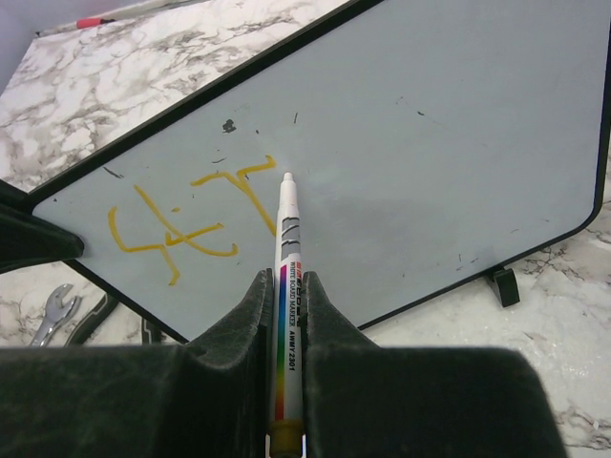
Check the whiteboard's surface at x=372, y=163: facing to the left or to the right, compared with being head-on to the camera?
right
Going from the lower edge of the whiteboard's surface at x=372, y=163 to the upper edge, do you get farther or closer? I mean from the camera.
closer
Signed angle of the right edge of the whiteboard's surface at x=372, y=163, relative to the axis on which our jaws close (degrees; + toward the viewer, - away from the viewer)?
-10
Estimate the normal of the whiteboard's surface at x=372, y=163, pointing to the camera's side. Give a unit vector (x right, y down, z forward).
(0.16, 0.64, -0.75)
